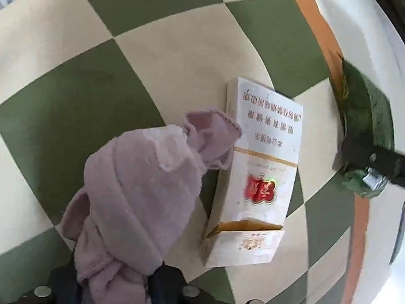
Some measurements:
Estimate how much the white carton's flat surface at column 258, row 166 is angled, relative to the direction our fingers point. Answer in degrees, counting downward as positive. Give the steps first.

Normal (right, down, forward): (0.34, 0.00, -0.94)
Fingers: (-0.39, -0.10, 0.92)
Result: -6

